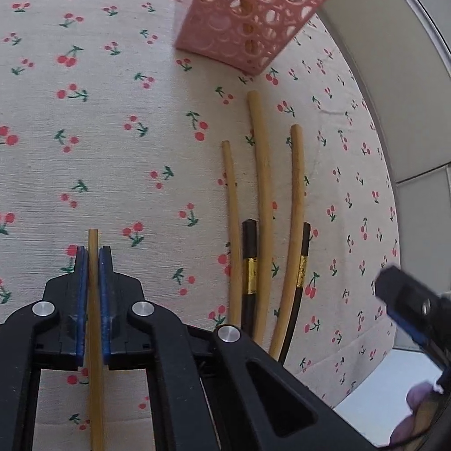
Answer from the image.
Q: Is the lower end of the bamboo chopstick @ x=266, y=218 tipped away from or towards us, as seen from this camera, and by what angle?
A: towards by 11°
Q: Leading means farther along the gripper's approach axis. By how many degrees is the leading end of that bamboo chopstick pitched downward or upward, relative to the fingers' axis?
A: up by 61°
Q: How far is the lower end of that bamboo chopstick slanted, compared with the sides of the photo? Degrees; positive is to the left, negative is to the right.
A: -1
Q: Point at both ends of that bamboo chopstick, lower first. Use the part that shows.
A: x=255, y=345 and x=252, y=90
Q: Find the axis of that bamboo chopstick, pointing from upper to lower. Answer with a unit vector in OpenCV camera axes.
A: [-0.01, 0.99, -0.14]
